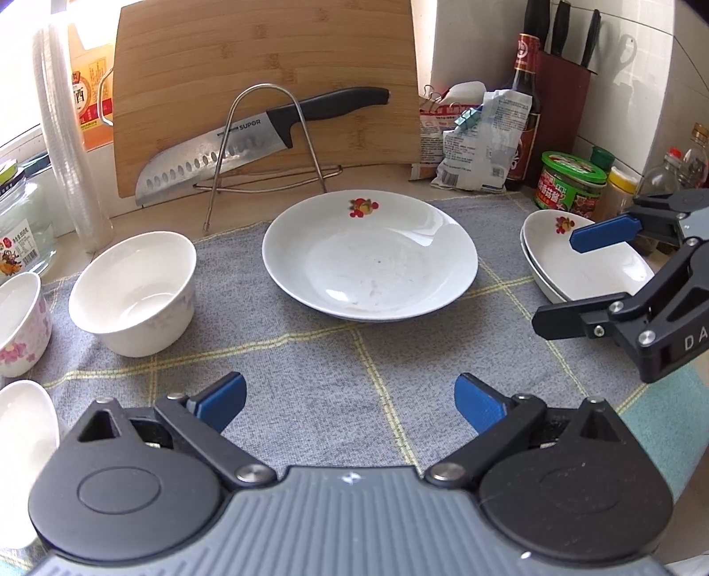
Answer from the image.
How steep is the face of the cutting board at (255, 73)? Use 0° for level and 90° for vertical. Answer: 68 degrees.
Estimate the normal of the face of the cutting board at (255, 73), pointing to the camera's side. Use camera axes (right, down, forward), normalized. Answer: (0.25, 0.34, -0.91)
